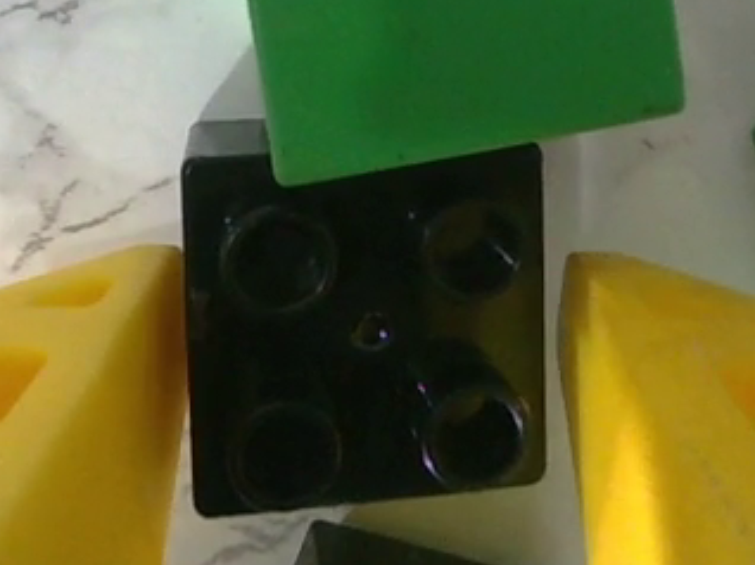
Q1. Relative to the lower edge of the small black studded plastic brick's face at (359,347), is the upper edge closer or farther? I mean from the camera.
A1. Closer

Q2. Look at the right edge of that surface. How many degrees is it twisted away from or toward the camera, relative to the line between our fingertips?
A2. Away from the camera by 8 degrees

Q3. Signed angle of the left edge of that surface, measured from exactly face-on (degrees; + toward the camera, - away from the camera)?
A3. 8

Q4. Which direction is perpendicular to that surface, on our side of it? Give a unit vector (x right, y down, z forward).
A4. x=0.14, y=0.39, z=-0.91

